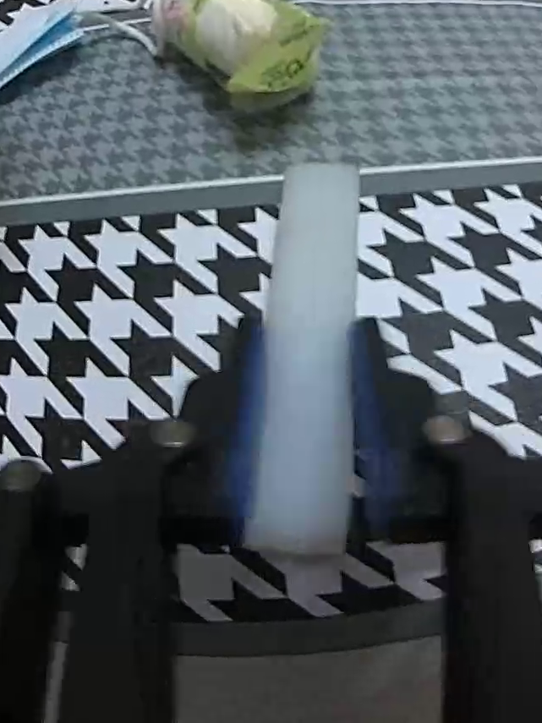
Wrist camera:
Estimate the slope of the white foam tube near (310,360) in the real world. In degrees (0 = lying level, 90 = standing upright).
3 degrees

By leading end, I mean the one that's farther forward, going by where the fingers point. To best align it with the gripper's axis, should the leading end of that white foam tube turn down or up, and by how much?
turn it down by 34 degrees

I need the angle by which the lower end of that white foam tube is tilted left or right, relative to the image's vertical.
left by 3 degrees

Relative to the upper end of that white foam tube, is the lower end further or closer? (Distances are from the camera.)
closer

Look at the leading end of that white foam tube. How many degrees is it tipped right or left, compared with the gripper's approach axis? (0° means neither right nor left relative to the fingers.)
right by 4 degrees

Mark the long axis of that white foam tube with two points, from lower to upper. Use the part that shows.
(298,555) and (321,164)

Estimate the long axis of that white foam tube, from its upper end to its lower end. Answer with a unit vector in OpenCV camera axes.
x=-0.09, y=0.92, z=-0.39

